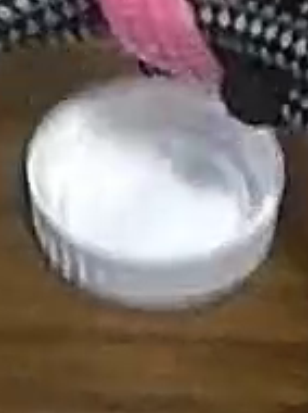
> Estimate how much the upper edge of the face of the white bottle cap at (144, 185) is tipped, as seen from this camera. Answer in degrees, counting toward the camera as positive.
-37
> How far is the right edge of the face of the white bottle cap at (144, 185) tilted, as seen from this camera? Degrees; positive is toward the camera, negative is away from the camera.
-1
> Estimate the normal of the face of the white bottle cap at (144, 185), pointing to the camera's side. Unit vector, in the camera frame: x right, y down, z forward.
(0.02, -0.60, -0.80)
